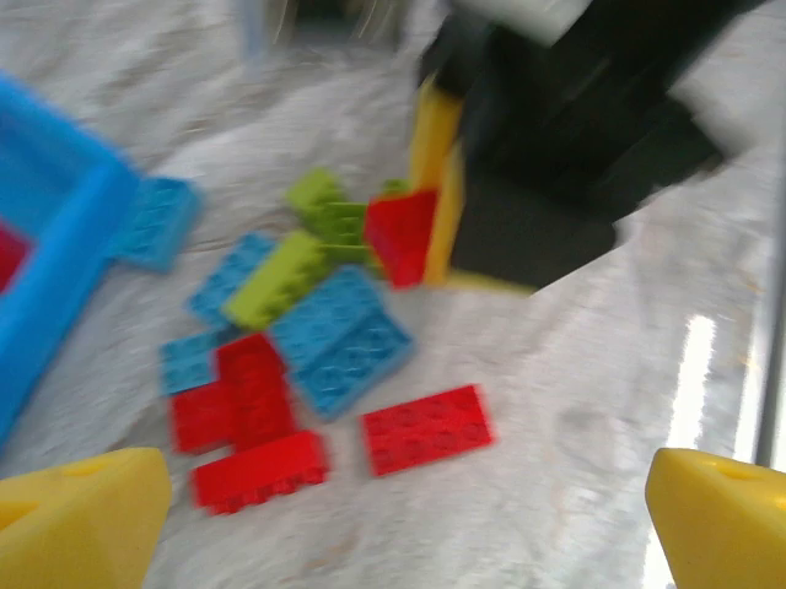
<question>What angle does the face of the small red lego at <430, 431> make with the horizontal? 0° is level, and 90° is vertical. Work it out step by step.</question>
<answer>Normal (right, down, forward): (-0.11, -0.36, -0.93)
Up: (-0.13, -0.40, -0.91)
Result: 3°.</answer>
